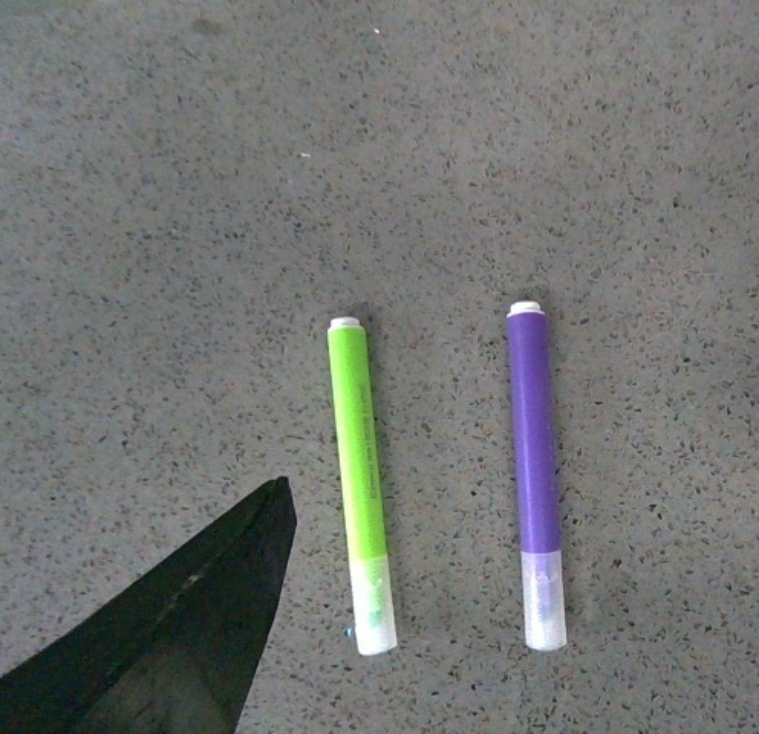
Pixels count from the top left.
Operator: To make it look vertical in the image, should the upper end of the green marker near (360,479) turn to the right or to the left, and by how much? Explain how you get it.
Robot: Ends: upper (346,317); lower (377,653)
Result: Turn it to the right by 5°
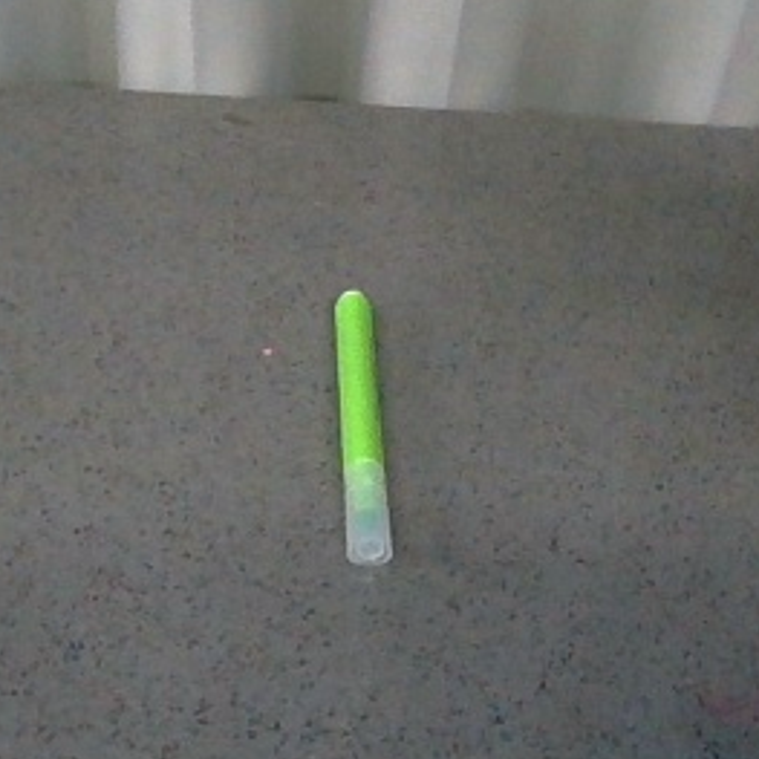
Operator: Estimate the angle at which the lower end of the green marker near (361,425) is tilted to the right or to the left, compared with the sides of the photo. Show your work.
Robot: Ends: lower (370,564); upper (352,292)
Result: To the right by 4°
